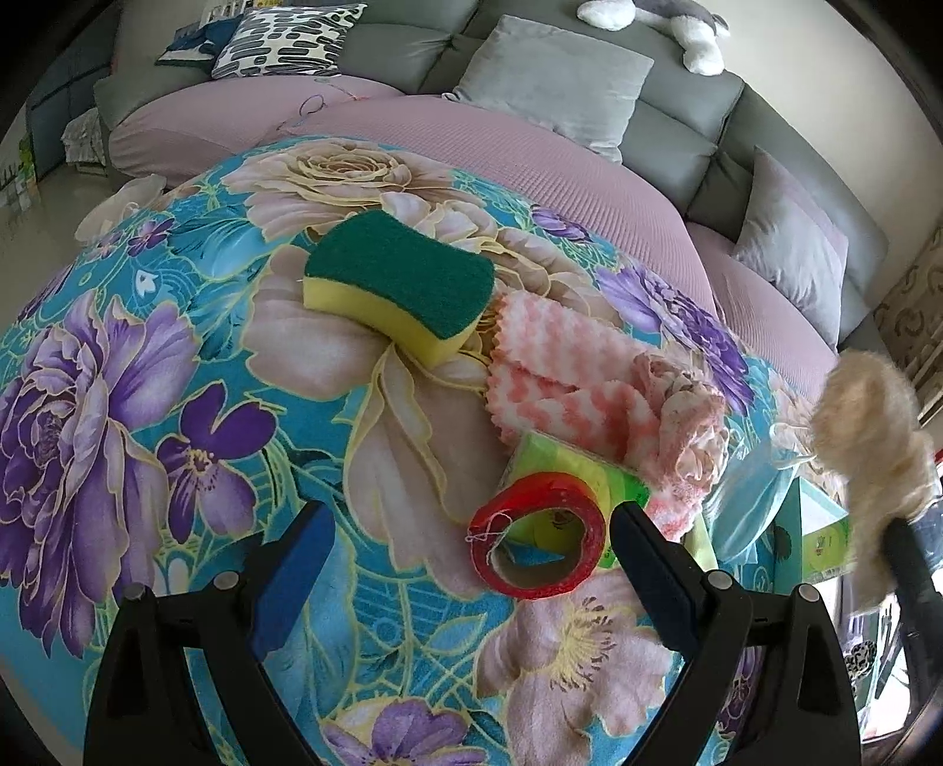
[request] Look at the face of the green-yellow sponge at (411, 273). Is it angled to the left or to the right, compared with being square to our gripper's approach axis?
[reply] right
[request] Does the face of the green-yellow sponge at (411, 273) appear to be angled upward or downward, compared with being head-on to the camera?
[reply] up
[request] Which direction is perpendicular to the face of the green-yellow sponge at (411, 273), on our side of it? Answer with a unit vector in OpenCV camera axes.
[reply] (0.32, -0.47, -0.82)
